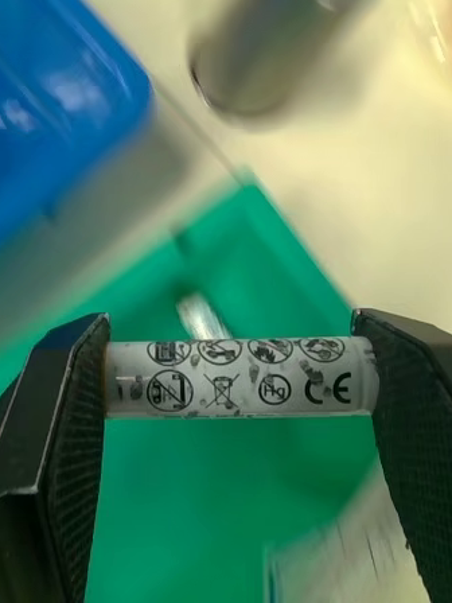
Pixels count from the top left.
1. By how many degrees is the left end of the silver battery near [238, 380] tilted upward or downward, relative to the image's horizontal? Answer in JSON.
{"direction": "down", "degrees": 1}
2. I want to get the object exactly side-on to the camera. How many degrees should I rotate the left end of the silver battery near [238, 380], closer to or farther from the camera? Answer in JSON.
{"turn": "farther", "degrees": 7}
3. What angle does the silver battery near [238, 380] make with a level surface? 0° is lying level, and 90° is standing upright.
21°
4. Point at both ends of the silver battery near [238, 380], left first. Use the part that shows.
[106, 382] and [378, 377]
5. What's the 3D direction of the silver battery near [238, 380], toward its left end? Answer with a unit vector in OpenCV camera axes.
[-1.00, 0.02, -0.09]
